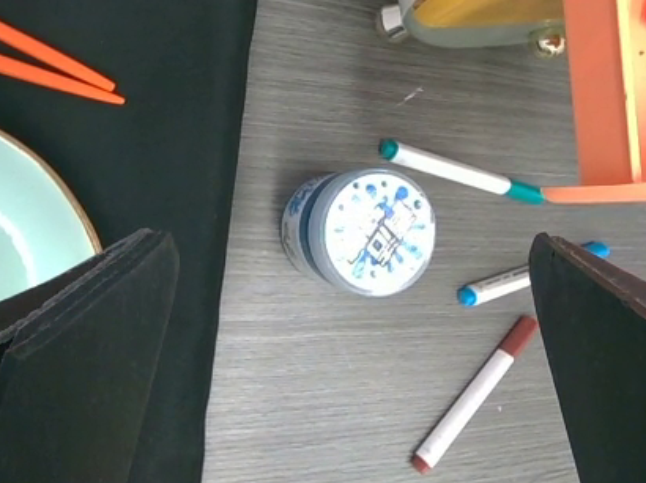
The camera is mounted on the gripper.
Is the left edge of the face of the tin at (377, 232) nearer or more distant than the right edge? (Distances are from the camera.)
Nearer

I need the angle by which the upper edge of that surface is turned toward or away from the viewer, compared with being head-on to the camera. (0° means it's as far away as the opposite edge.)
Toward by 2 degrees

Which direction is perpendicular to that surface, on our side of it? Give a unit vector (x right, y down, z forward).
[0.32, 0.05, -0.94]

